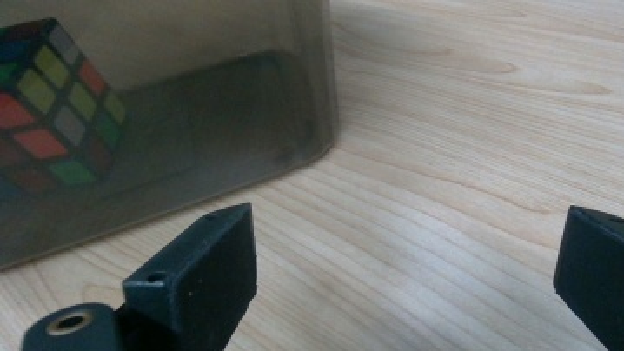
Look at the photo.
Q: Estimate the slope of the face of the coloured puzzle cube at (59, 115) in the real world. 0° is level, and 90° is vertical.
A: 87°
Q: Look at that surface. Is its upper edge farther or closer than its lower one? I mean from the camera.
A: closer
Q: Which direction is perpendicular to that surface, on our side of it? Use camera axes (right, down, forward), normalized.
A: (0.33, 0.67, -0.66)
